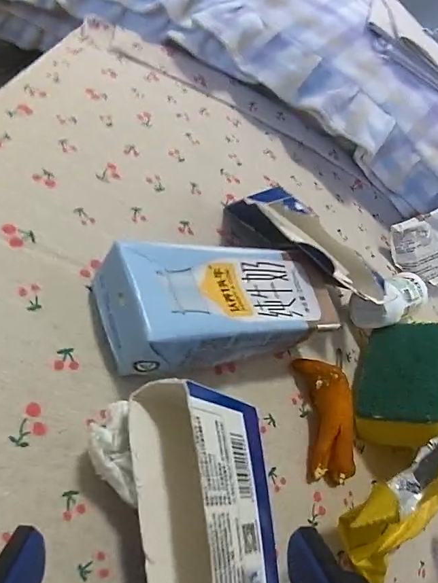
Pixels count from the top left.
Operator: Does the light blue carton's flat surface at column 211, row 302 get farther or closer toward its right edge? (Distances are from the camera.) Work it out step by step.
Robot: Normal (right, down, forward): [0.55, -0.50, -0.67]
Result: Farther.
